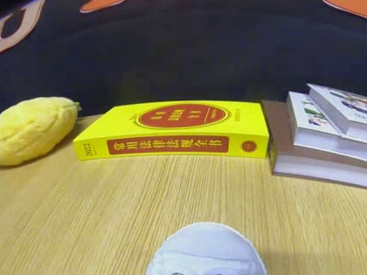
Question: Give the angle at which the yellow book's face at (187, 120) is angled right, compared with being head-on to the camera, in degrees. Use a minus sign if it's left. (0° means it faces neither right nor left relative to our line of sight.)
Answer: -6

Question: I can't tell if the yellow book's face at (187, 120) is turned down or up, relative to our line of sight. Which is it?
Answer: Up.

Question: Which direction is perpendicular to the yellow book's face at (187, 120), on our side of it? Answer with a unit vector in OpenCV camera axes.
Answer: (-0.05, -0.90, -0.43)

